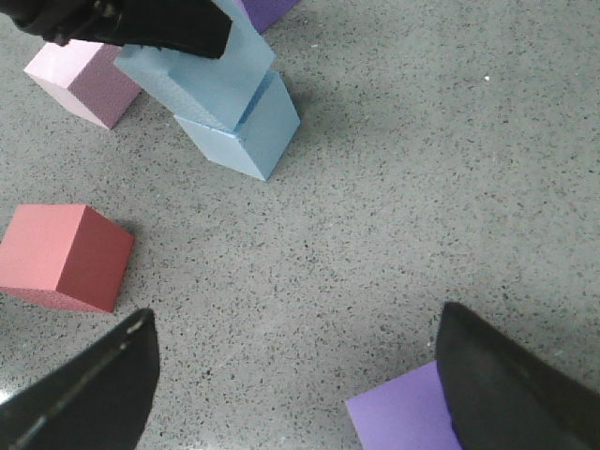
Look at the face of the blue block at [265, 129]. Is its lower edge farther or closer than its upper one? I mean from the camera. farther
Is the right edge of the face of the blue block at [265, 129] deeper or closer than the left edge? deeper
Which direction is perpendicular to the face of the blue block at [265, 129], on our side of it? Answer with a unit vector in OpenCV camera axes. x=0.85, y=0.36, z=-0.40
